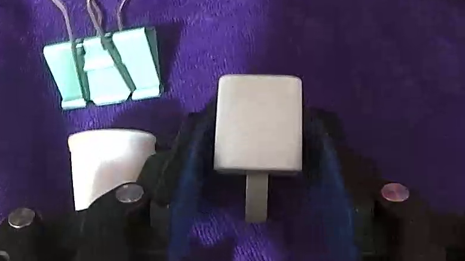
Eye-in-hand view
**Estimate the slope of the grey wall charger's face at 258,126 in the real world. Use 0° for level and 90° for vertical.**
4°

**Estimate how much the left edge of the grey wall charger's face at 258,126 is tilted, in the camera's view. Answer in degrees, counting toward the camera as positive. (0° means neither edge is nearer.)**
0

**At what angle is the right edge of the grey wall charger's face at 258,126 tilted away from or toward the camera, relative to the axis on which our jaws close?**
toward by 1°

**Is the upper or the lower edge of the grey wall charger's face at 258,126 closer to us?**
lower

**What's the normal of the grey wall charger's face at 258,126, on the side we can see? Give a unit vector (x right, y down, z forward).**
(-0.07, -0.13, -0.99)

